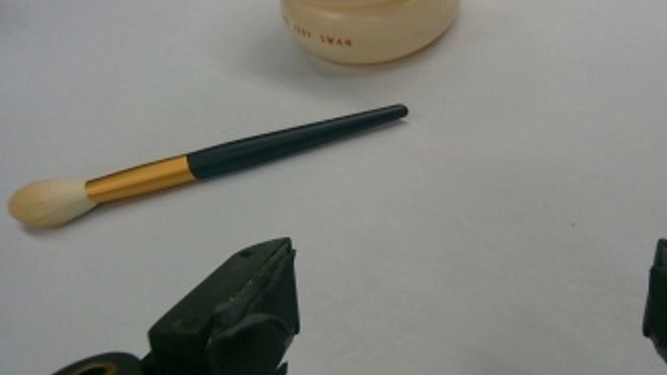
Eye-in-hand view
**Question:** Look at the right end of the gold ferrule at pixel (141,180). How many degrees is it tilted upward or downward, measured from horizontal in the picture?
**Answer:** 15 deg up

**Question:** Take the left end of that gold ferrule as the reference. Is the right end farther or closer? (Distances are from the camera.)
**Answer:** closer

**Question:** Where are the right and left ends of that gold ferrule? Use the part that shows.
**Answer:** (189,167) and (87,194)

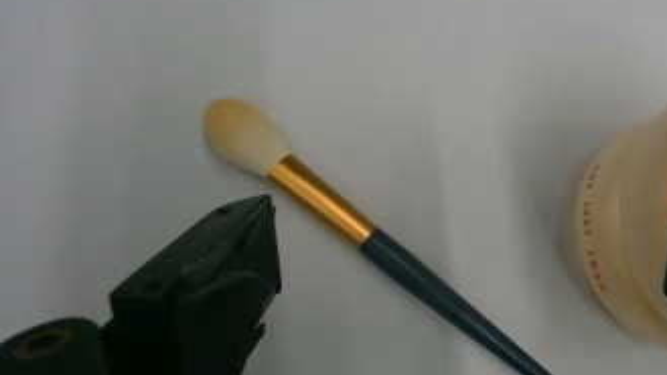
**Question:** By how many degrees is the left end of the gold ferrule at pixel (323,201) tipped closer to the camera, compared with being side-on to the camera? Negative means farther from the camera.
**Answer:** -8

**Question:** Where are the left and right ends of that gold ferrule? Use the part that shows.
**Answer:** (278,162) and (366,238)

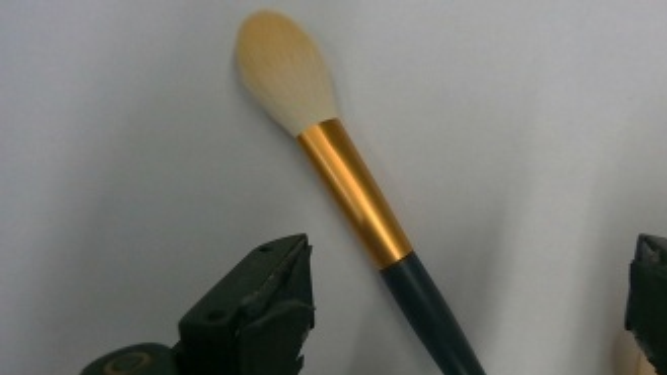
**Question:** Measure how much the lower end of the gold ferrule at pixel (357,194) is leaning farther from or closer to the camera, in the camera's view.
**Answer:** 5 deg closer

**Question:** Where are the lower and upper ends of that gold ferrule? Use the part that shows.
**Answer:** (395,261) and (316,123)

